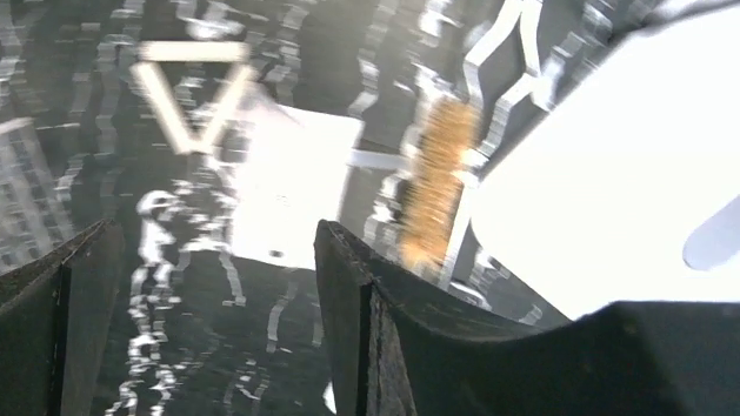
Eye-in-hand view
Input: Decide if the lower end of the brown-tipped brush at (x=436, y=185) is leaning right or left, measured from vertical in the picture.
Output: left
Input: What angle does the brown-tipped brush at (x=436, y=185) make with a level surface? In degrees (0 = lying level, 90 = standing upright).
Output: 5 deg
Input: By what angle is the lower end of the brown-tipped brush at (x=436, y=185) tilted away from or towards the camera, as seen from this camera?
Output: 11 deg away from the camera
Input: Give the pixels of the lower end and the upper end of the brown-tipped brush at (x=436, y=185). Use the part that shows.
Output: (x=416, y=270) and (x=457, y=98)
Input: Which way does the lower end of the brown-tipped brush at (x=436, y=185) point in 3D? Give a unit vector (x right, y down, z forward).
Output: x=-0.20, y=0.95, z=0.25
